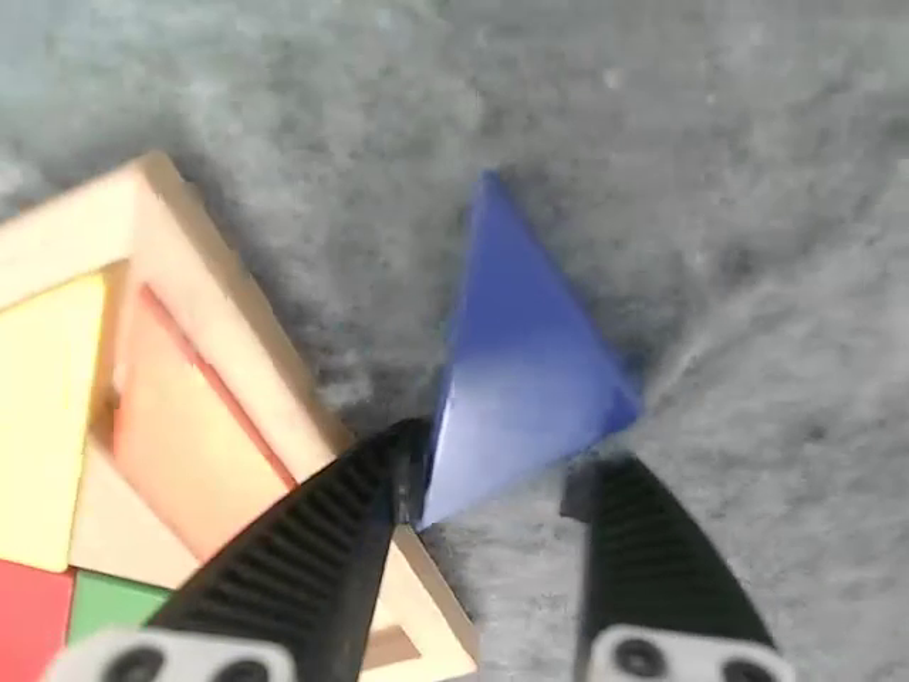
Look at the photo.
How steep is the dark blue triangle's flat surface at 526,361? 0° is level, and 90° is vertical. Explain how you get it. Normal (right, down, forward): [-0.02, 0.43, -0.90]
Up: [-0.03, 0.53, -0.85]
Result: 6°.
